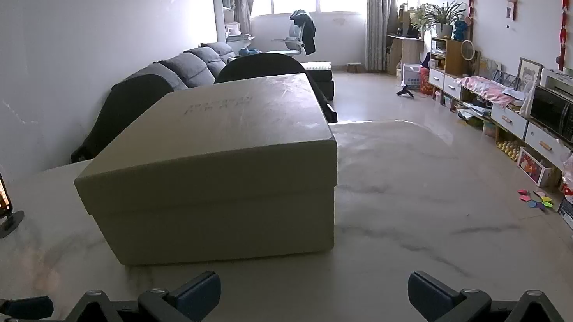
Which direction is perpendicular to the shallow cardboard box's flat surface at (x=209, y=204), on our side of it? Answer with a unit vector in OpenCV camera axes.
[0.03, 0.46, -0.89]

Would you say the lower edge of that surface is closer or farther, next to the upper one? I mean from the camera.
Farther.

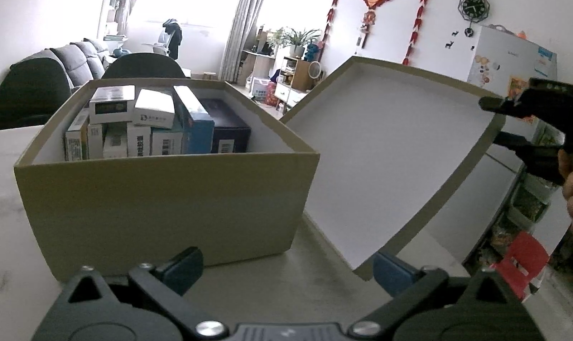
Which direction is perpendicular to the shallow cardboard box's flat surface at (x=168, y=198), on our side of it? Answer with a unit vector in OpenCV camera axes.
[0.46, 0.50, -0.73]

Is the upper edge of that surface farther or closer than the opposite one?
Closer.

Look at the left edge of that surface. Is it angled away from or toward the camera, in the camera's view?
Toward.

